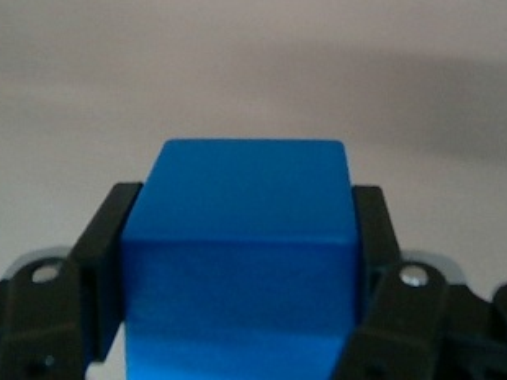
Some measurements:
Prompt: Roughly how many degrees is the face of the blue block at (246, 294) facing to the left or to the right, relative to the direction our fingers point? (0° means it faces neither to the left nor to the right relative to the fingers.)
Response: left by 1 degree

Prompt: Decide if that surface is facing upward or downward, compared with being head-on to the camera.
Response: down

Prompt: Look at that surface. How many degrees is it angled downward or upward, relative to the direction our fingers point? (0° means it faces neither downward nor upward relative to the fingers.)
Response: down by 2 degrees

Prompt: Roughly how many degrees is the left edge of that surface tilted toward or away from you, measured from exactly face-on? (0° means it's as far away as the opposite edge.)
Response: away by 5 degrees

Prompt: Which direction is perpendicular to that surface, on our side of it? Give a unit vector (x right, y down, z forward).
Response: x=-0.07, y=0.44, z=-0.90

